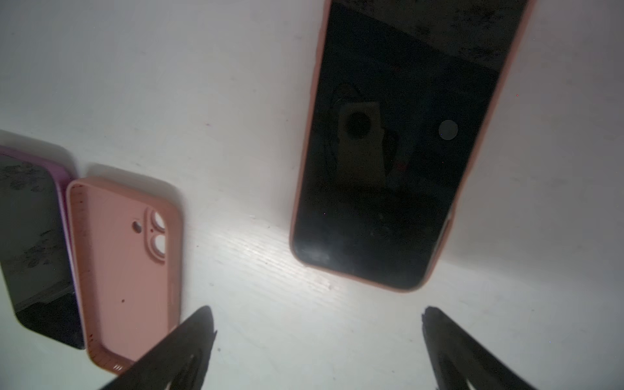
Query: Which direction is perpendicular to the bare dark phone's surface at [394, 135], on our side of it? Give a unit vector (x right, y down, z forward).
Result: (-0.16, 0.28, -0.95)
